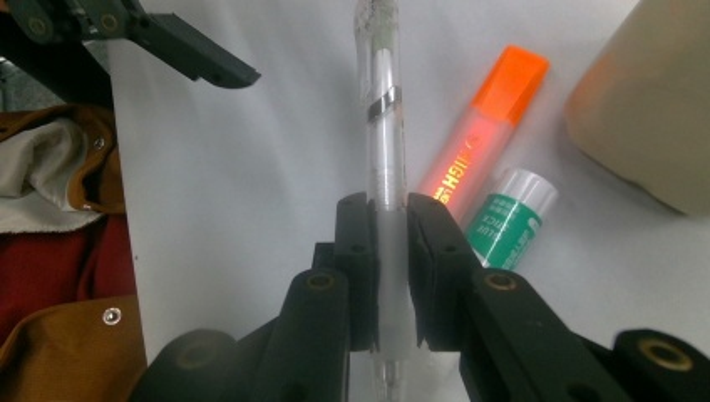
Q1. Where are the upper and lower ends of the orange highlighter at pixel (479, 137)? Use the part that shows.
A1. (530, 52) and (435, 211)

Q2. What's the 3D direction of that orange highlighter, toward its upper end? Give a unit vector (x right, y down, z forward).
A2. [0.53, -0.83, 0.15]

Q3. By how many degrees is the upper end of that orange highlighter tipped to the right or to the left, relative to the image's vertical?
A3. 31° right.

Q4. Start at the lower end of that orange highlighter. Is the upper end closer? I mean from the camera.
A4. No.

